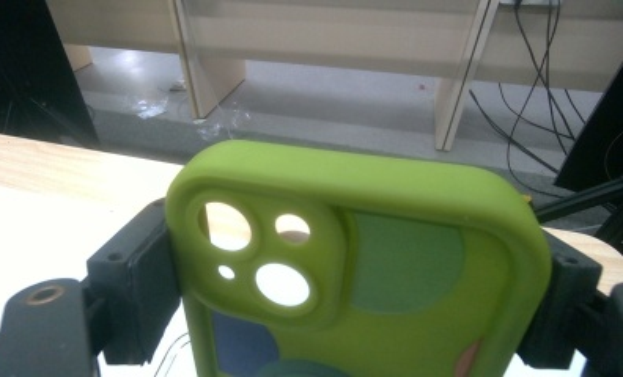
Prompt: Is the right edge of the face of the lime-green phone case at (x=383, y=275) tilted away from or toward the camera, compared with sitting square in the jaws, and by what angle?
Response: 14° toward.

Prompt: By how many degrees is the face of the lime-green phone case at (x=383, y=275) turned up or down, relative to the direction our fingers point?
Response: 8° down.

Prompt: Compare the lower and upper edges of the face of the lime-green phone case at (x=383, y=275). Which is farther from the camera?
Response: Lower.

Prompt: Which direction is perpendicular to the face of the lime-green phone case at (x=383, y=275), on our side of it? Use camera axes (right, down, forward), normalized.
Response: (-0.17, 0.43, -0.89)

